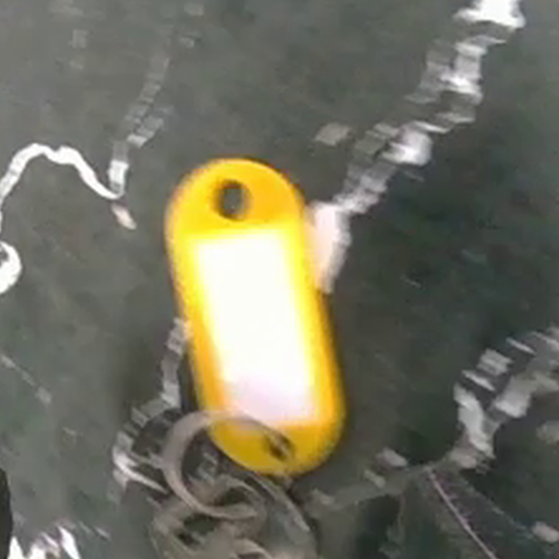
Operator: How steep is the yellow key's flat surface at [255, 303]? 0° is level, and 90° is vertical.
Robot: 4 degrees
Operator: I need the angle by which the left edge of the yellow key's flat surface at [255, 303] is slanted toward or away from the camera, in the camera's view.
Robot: Away from the camera by 17 degrees
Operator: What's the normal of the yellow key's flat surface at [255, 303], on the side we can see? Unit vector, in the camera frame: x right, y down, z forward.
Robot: (-0.28, -0.01, -0.96)
